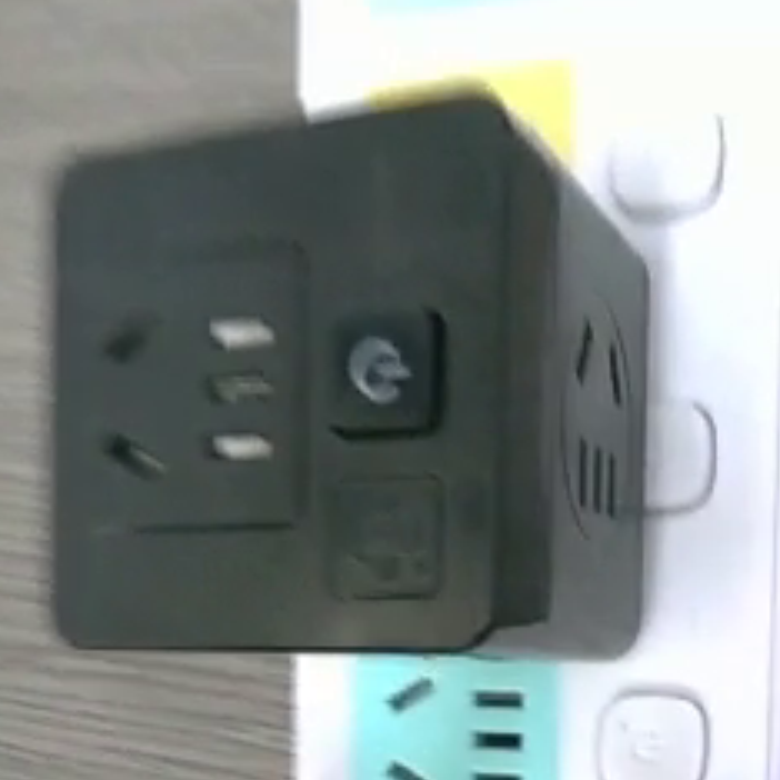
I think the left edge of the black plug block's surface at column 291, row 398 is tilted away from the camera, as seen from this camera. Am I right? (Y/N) Y
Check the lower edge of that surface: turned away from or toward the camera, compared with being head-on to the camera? toward
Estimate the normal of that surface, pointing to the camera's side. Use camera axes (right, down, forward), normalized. x=-0.41, y=-0.20, z=-0.89
